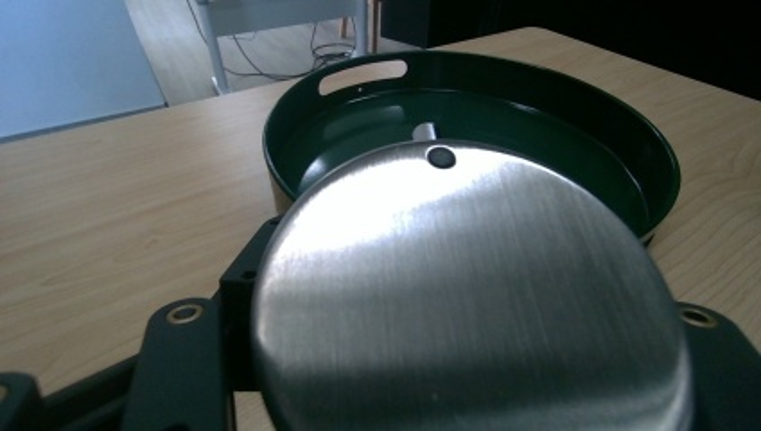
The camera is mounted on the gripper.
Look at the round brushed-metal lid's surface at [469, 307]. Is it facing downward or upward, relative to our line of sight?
up
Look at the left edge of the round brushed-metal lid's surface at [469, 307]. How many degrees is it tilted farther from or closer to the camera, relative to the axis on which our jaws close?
farther by 3 degrees
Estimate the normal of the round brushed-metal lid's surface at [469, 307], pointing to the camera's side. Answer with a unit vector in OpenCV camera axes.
x=-0.06, y=-0.57, z=-0.82
